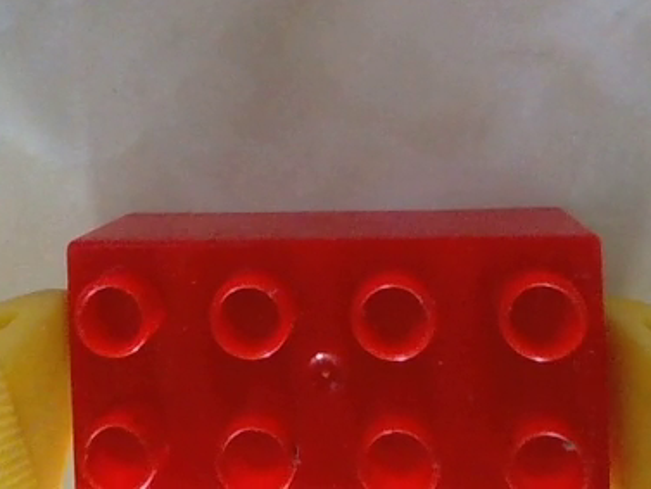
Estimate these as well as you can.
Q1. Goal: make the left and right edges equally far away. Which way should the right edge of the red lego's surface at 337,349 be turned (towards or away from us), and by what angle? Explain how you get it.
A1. Normal (right, down, forward): (-0.08, 0.21, -0.97)
Result: turn it 4 degrees away from us

